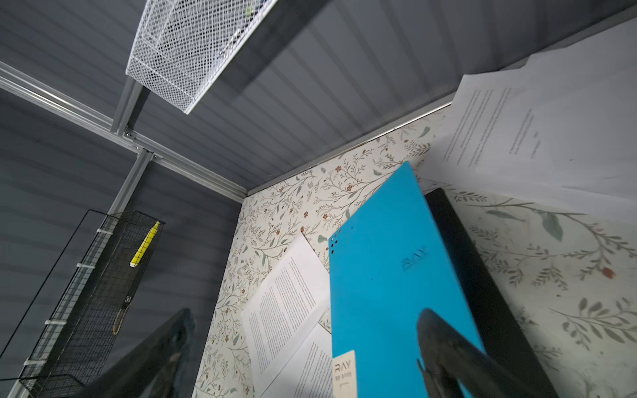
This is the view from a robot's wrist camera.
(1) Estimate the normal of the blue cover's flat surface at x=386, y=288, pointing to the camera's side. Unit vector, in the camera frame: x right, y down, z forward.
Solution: [-0.85, -0.40, -0.34]
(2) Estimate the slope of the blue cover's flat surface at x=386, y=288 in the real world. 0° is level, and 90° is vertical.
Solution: 20°.
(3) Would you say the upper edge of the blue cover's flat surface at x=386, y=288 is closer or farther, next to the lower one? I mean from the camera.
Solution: Farther.
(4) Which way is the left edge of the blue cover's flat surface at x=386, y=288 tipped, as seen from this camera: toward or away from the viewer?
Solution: Away.
